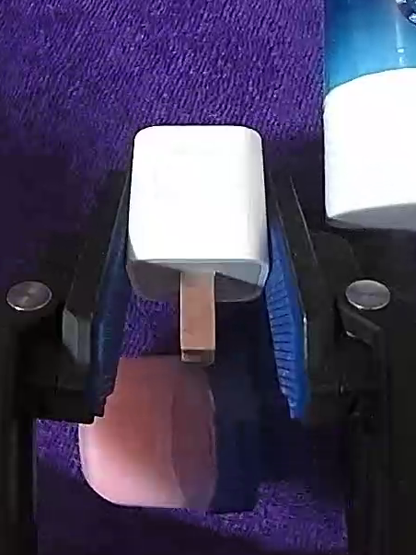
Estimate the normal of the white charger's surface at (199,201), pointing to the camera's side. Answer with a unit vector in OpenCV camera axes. x=-0.04, y=-0.21, z=-0.98
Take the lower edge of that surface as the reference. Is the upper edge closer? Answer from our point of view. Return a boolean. false
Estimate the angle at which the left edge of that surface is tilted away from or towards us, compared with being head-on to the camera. away from us by 4 deg
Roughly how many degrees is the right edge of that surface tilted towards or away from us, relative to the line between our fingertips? towards us by 4 deg
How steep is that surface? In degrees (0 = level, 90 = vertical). 9 deg
